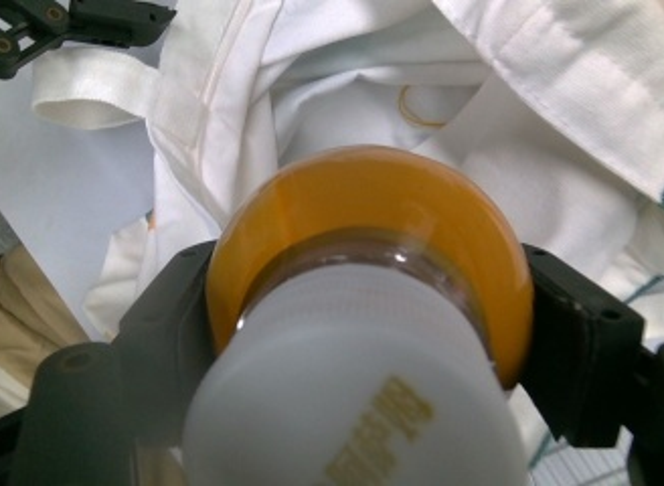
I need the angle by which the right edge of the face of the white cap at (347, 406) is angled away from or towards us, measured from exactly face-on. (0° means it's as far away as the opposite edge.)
1 degree towards
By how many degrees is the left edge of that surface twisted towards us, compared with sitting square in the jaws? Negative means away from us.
-5
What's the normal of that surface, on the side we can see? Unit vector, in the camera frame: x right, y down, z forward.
[-0.05, 0.03, -1.00]
